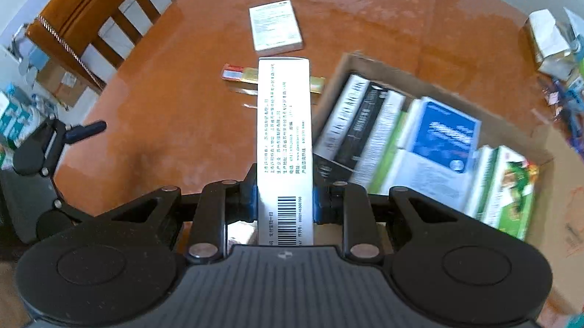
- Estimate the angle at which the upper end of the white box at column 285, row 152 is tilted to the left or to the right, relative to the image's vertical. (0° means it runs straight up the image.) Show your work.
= Ends: upper column 282, row 57; lower column 289, row 246
Result: To the left by 2 degrees
